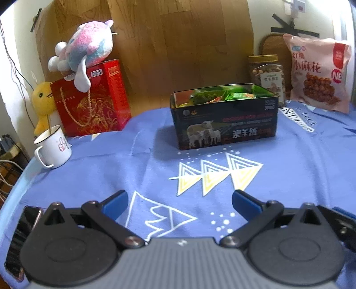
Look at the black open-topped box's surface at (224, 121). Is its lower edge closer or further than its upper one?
Further.

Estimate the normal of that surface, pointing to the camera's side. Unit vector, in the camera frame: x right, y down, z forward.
[0.02, 0.51, -0.86]

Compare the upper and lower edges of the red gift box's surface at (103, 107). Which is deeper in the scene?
The lower edge.

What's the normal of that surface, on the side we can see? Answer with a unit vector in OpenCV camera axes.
[-0.02, 0.53, -0.85]

